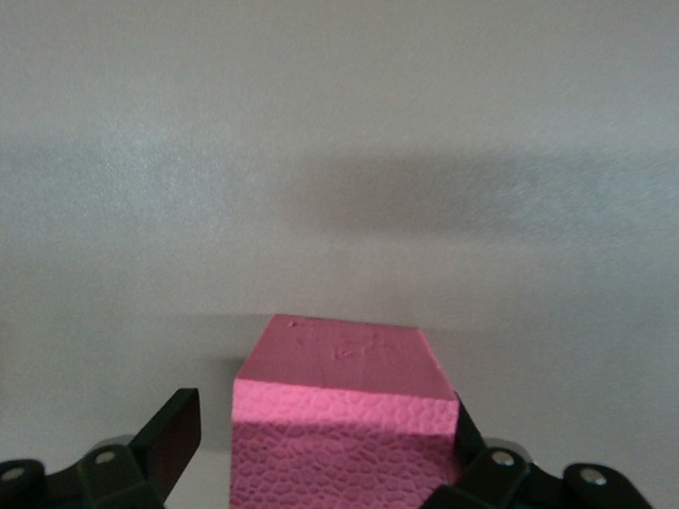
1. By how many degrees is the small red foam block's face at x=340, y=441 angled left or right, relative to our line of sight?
left by 1°
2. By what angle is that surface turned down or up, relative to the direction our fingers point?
down by 4°
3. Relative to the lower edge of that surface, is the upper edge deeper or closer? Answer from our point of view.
closer
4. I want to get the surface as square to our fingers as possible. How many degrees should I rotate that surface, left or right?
0°
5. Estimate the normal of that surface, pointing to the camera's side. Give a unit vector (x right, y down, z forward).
(-0.02, 0.15, -0.99)
